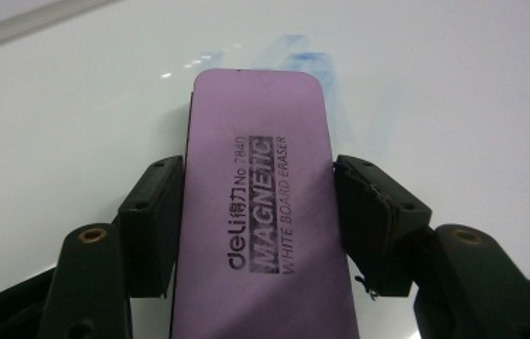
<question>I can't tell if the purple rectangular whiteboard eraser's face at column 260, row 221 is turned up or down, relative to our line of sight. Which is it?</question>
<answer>up</answer>
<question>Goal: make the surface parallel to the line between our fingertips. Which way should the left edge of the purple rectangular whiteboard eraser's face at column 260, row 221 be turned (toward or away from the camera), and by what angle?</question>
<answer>turn it away from the camera by 2°</answer>
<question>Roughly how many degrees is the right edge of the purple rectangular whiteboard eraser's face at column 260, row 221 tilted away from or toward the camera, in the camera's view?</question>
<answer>away from the camera by 8°</answer>
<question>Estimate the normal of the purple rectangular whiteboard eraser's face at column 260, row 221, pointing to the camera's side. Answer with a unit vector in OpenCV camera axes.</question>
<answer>[0.13, -0.45, -0.88]</answer>
